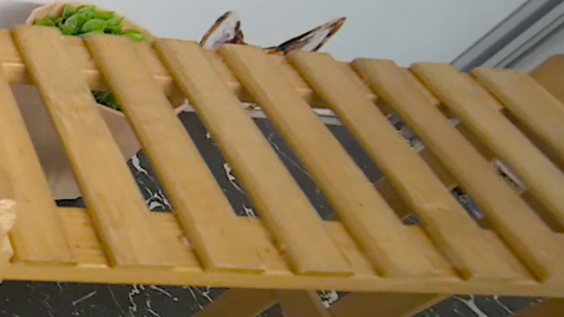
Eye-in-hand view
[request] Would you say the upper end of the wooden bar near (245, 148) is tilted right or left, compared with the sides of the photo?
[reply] left
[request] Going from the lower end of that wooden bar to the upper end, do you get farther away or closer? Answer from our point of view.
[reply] farther away
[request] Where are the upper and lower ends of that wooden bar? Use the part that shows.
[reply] (167, 34) and (333, 278)
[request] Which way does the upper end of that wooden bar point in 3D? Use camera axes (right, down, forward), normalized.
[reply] x=-0.46, y=-0.78, z=0.43
